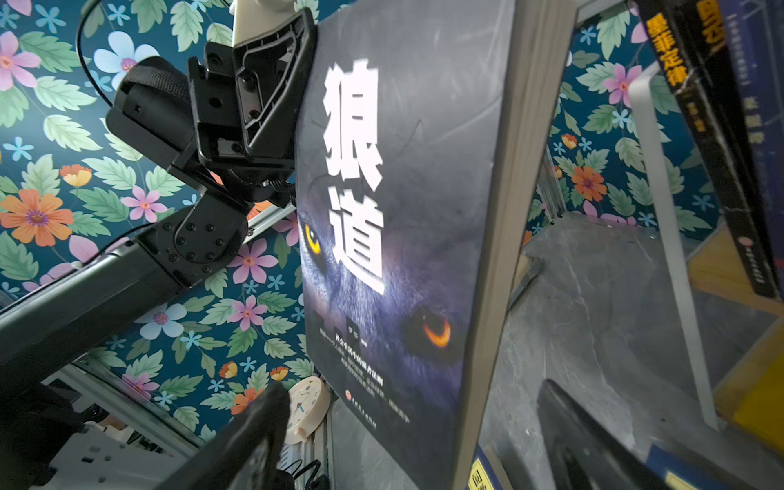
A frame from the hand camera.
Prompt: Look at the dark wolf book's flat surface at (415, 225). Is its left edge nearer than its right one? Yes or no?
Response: no

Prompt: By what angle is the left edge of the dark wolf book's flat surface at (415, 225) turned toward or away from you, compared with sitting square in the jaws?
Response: 47° away from me

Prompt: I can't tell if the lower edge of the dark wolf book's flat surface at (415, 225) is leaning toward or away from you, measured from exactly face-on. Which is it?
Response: away from me

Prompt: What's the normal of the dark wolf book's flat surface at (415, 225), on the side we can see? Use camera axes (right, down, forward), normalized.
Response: [-0.76, 0.21, -0.61]

